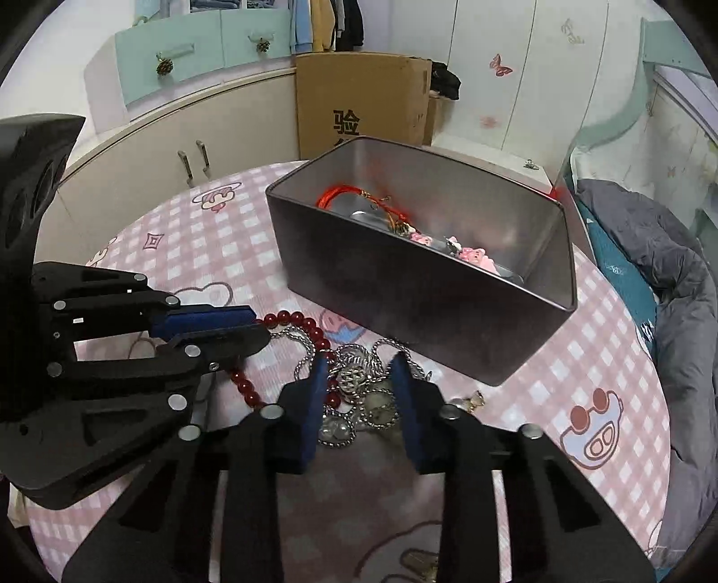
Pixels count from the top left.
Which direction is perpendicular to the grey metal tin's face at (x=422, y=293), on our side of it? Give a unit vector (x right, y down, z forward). x=-0.49, y=0.66, z=-0.57
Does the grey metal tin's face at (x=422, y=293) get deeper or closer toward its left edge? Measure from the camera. deeper
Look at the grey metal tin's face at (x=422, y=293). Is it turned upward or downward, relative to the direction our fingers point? down
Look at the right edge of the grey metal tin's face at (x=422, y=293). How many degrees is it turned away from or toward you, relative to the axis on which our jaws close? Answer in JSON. {"direction": "toward", "degrees": 30}
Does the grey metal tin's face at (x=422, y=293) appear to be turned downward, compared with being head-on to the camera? yes
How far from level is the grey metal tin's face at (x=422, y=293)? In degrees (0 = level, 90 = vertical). 89°
